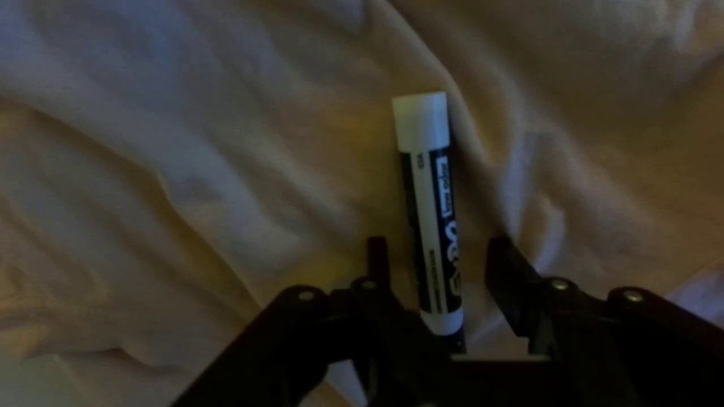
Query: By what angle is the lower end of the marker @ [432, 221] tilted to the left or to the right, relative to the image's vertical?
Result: right by 6 degrees
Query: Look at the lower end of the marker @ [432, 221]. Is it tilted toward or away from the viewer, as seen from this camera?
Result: away
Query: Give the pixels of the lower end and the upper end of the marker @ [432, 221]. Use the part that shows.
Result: [446, 353] and [419, 93]
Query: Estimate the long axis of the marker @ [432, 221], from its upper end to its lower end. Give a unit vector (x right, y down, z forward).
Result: x=0.15, y=0.95, z=0.29
